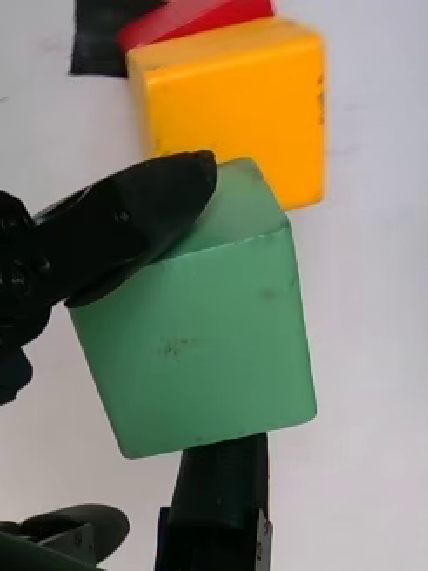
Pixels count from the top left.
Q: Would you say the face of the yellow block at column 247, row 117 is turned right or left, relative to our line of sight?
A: right
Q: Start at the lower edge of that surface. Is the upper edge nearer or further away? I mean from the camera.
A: nearer
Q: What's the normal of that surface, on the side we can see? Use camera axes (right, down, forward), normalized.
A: [0.19, 0.43, -0.88]
